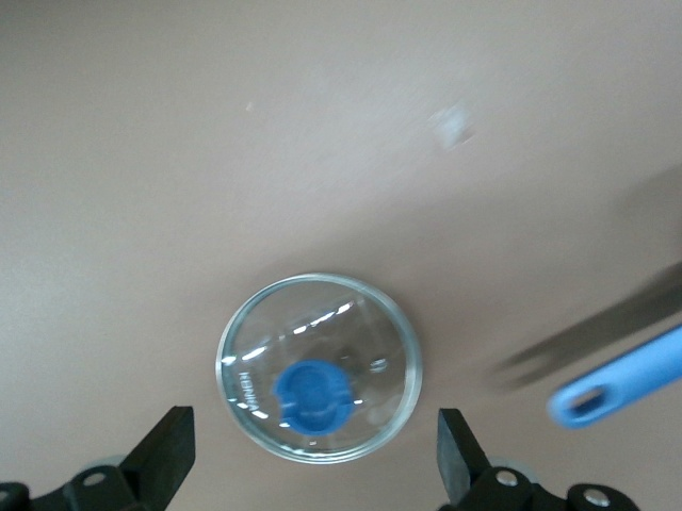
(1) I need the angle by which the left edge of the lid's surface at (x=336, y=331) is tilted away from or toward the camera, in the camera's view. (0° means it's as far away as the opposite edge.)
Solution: 3° away.
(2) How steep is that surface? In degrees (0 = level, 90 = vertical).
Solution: 0°.
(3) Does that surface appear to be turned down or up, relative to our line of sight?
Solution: Down.
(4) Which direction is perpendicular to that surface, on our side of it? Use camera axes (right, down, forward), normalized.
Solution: (-0.04, 0.14, -0.99)
